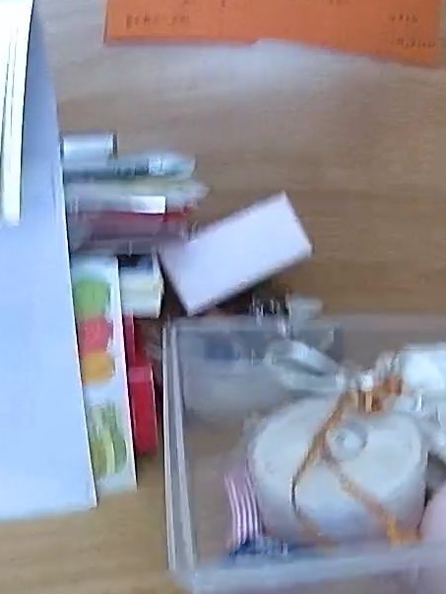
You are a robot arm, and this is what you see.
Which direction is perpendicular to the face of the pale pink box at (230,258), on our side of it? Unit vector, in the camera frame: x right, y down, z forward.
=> x=0.16, y=0.04, z=-0.99
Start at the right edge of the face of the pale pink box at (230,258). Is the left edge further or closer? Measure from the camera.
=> Closer
